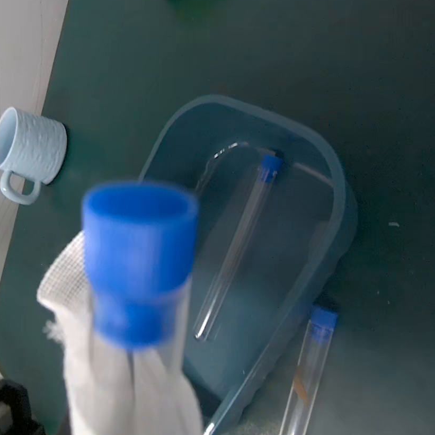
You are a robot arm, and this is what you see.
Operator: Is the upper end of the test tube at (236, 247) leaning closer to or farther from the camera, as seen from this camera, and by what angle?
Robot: 6° closer
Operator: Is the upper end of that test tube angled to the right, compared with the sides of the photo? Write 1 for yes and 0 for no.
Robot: 1
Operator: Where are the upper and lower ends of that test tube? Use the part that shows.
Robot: (276, 154) and (197, 339)
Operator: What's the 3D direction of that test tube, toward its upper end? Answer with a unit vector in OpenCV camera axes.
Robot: [0.40, -0.92, -0.06]
